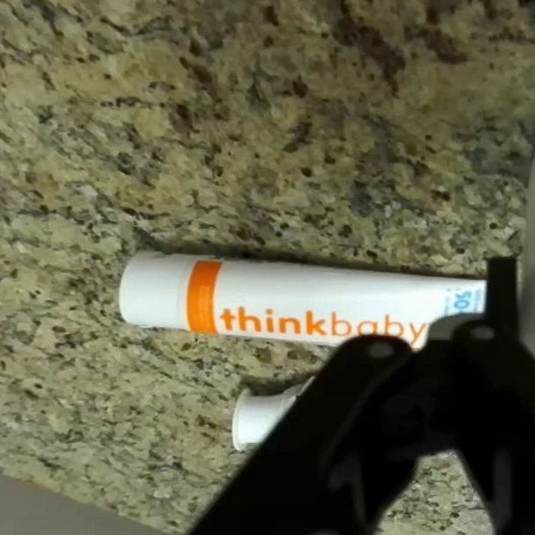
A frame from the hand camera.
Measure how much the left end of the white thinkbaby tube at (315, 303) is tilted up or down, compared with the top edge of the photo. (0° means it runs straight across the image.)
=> 4 degrees up
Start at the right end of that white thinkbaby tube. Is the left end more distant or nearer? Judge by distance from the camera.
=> More distant
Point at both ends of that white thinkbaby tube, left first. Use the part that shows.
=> (119, 291) and (483, 313)
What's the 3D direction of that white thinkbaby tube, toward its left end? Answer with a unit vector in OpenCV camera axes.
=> (-0.97, -0.08, 0.24)
